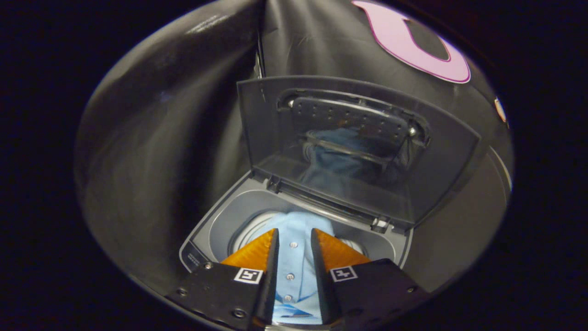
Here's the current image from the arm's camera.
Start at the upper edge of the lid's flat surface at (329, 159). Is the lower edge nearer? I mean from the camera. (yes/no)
No
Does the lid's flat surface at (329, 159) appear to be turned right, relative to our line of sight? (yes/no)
No
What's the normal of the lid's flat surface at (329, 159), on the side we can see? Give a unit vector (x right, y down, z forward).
[-0.46, 0.58, -0.67]
